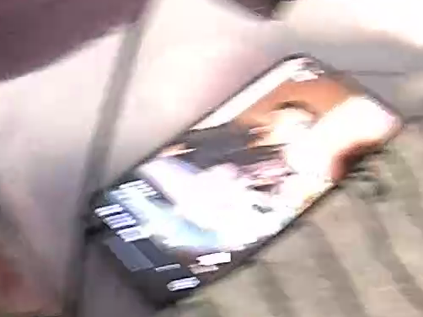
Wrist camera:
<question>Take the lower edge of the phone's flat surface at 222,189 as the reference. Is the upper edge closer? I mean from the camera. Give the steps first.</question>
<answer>Normal (right, down, forward): [-0.15, -0.69, -0.71]
Result: no</answer>
